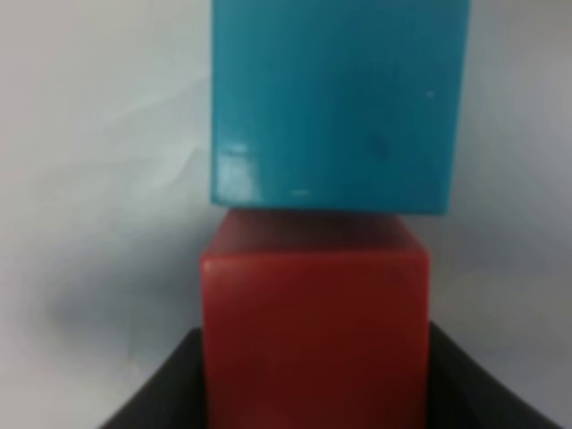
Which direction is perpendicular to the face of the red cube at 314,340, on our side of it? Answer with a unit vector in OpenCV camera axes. x=-0.02, y=0.18, z=-0.98
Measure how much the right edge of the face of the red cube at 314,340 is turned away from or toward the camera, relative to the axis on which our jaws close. Toward by 1 deg
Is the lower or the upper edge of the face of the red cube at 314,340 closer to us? Upper
